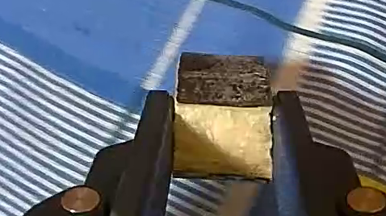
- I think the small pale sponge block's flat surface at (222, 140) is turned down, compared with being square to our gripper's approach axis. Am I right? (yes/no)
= No.
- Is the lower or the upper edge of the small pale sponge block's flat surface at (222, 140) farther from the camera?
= The lower edge.
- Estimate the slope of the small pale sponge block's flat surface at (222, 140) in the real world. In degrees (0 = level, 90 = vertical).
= 36°.
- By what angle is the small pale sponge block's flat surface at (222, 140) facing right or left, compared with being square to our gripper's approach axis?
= 0°.
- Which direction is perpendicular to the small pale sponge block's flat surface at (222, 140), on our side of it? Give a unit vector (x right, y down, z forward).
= [-0.05, 0.25, -0.97]
